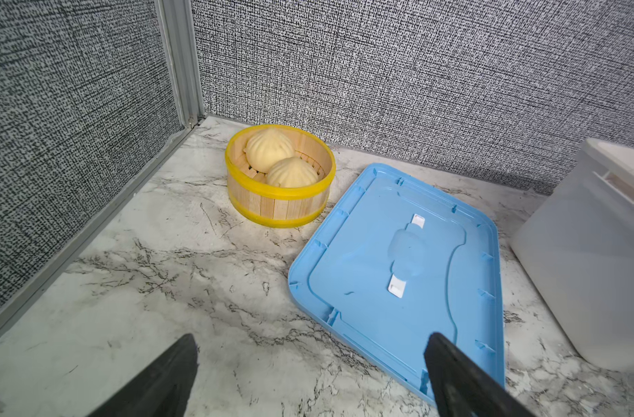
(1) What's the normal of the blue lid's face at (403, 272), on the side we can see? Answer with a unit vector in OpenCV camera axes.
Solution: (0.19, -0.71, -0.68)
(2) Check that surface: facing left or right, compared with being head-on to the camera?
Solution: right
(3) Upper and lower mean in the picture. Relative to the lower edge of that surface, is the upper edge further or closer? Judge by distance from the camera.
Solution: further
